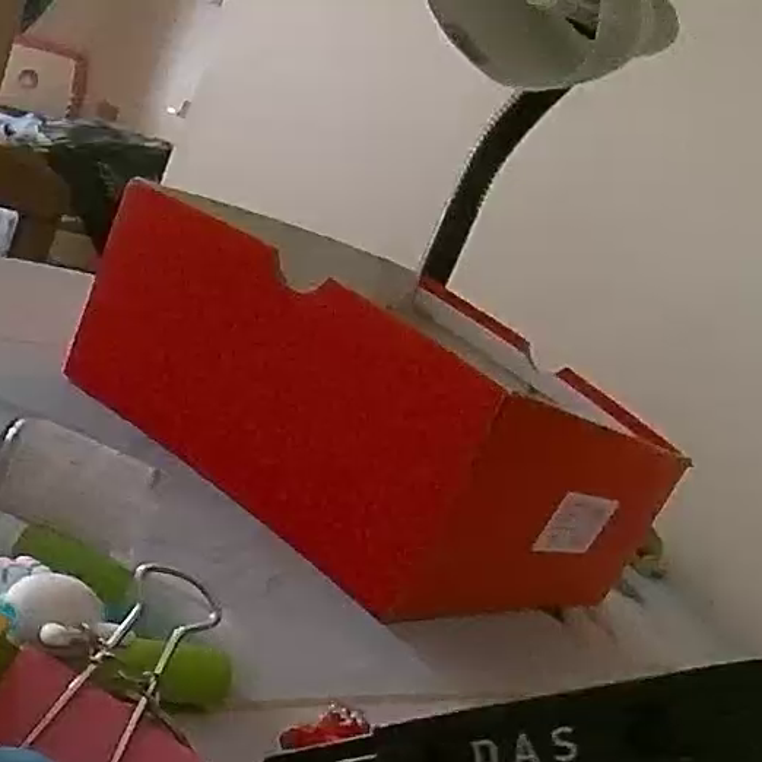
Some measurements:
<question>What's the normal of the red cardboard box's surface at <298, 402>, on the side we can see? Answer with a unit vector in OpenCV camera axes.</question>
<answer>x=-0.50, y=-0.10, z=-0.86</answer>
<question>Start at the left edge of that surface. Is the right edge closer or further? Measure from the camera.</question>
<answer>Closer</answer>
